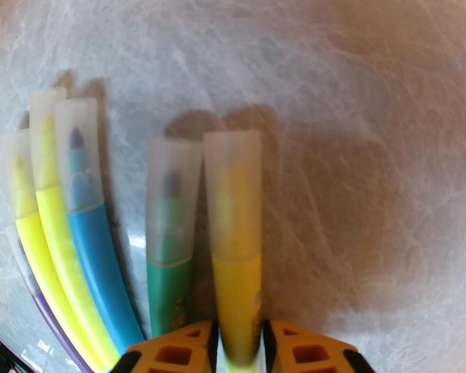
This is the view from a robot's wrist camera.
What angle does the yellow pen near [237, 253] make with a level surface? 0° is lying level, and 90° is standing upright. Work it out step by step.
Ends: upper [230, 131]; lower [243, 371]
Axis, lower to upper (right, down, forward): (-0.05, -0.98, -0.18)
Up: (-0.06, 0.23, -0.97)
Result: 3 degrees
